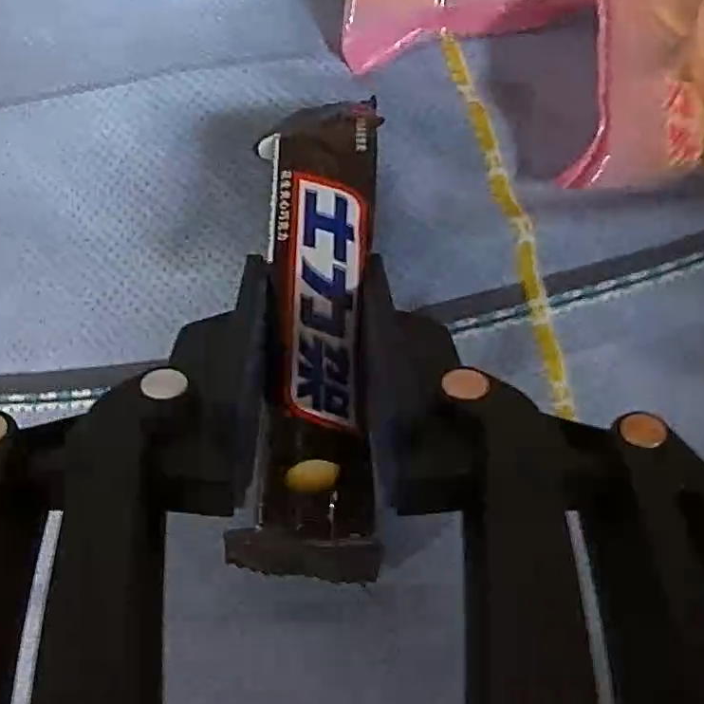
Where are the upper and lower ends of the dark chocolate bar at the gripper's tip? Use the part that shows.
(331, 100) and (308, 580)
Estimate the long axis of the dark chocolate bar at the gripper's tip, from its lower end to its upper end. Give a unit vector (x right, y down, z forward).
x=0.03, y=-0.99, z=0.17
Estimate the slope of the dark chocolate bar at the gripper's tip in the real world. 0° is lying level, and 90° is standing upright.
5°
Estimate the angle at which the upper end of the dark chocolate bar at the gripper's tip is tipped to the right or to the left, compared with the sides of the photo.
right by 3°
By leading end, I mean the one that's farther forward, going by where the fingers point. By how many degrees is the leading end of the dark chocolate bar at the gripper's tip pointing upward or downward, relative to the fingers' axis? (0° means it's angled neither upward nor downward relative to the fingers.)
up by 44°
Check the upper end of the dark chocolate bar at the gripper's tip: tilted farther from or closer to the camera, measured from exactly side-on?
farther
